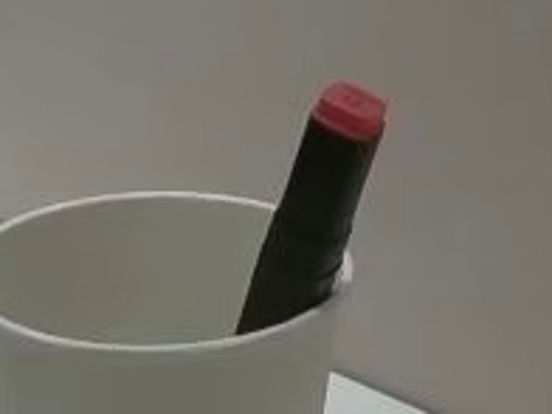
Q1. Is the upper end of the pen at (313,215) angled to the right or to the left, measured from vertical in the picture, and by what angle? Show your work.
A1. Ends: upper (364,88); lower (263,341)
Result: 22° right.

